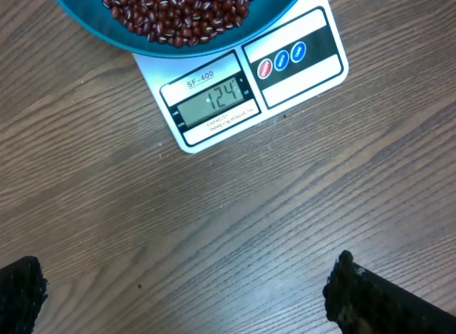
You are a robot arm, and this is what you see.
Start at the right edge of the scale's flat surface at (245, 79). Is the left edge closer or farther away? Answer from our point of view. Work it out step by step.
Normal (right, down, forward): x=0.12, y=0.27, z=-0.95
Result: closer
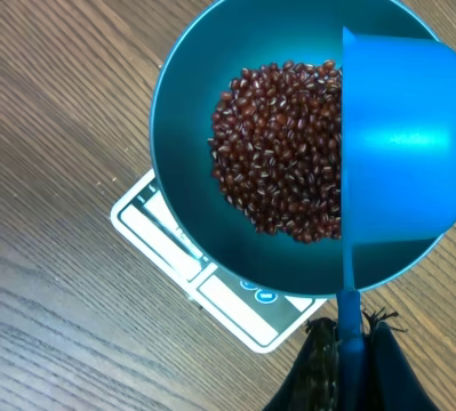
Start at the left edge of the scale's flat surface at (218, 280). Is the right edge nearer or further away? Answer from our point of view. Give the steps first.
Normal (right, down, forward): x=-0.23, y=0.12, z=-0.97
Result: nearer
